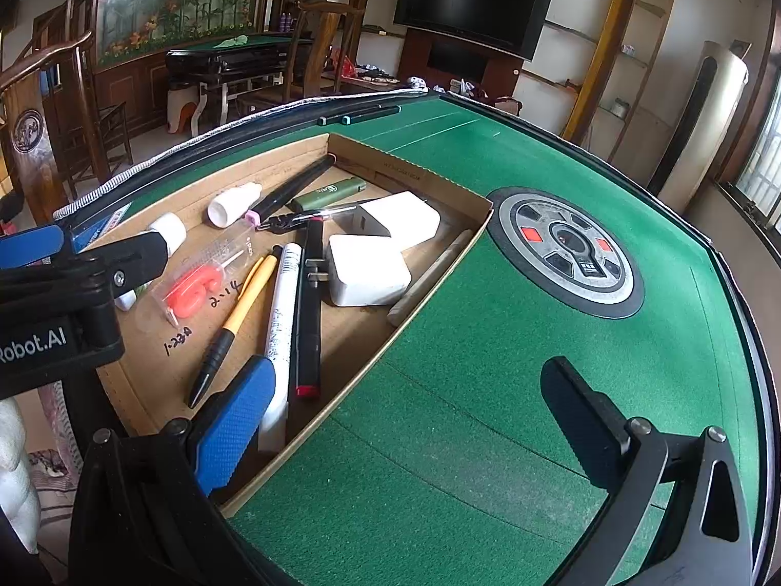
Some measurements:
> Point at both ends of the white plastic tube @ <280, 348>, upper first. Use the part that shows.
<292, 242> and <277, 454>
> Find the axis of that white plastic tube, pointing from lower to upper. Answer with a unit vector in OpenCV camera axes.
(-0.11, -0.79, 0.60)
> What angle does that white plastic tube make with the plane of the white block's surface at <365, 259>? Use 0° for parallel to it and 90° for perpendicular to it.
1 deg
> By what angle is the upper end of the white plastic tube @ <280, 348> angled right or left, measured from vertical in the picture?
Right by 4 deg
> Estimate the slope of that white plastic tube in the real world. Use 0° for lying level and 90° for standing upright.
1 deg
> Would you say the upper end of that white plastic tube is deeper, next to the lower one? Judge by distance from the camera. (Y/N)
Y
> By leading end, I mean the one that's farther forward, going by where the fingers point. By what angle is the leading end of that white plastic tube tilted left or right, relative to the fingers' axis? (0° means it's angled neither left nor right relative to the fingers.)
Left by 10 deg
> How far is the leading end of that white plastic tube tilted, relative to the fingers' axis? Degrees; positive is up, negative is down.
33
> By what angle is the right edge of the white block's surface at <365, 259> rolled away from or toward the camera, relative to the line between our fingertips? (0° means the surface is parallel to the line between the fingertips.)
Away by 17 deg
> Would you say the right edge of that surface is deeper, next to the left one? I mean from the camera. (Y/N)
Y
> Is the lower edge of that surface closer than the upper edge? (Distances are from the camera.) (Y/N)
Y
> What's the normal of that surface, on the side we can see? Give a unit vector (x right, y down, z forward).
(0.26, -0.63, -0.73)
